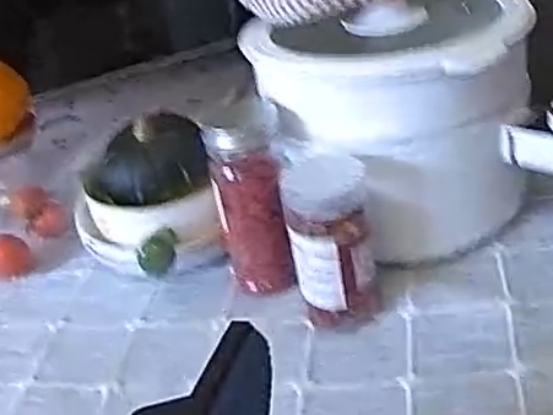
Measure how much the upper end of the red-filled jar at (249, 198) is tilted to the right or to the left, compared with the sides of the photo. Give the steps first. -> Ends: upper (235, 100); lower (265, 295)
Result: Left by 9°.
